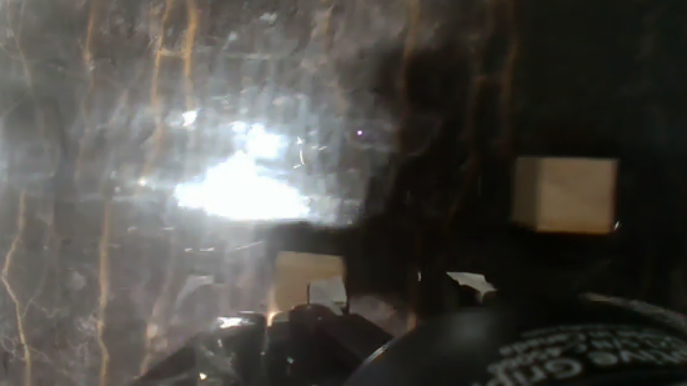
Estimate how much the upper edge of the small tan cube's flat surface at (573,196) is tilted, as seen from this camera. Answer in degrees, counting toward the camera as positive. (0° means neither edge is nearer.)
5
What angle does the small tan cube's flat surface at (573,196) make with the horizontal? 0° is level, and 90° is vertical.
2 degrees.
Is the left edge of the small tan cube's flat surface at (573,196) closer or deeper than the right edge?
Closer.
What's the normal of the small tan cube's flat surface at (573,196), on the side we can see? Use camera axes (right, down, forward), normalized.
(0.07, 0.08, -0.99)
